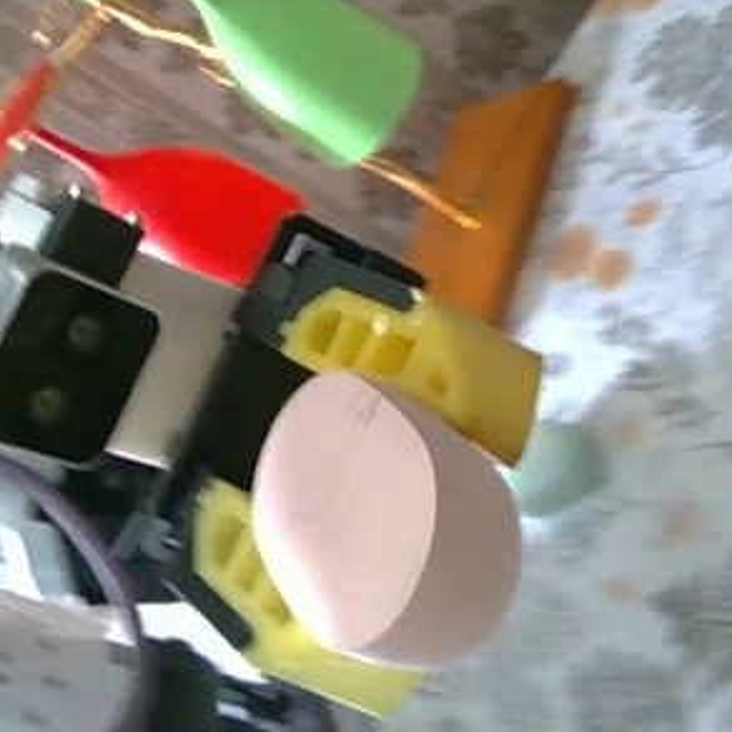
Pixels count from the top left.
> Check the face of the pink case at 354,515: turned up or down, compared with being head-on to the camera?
up
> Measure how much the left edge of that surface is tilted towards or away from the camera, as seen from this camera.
away from the camera by 50°
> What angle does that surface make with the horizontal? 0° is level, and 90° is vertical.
6°
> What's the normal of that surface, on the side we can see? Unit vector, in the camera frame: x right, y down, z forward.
x=-0.74, y=-0.35, z=-0.58
